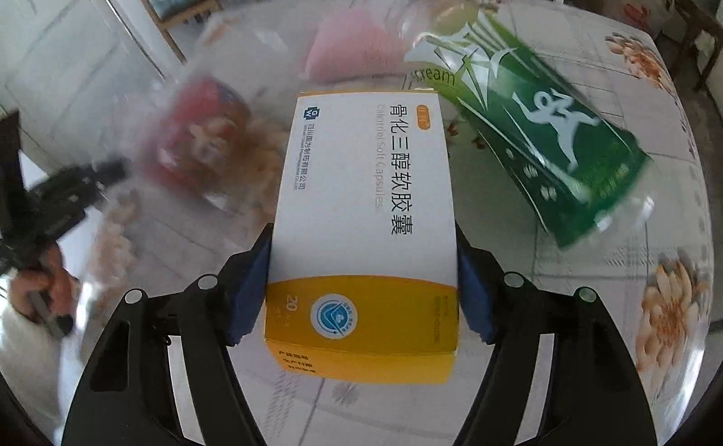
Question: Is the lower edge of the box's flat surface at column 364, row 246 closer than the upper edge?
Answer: yes

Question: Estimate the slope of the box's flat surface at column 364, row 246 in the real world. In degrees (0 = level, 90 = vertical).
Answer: 5 degrees

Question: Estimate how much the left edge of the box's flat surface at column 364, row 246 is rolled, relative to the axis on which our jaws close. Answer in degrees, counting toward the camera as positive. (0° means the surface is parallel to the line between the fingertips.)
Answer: -7

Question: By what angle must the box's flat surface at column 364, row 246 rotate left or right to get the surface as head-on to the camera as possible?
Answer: turn it right by 6 degrees

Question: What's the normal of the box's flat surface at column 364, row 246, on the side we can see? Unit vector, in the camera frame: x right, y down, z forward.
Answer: x=-0.11, y=-0.30, z=-0.95

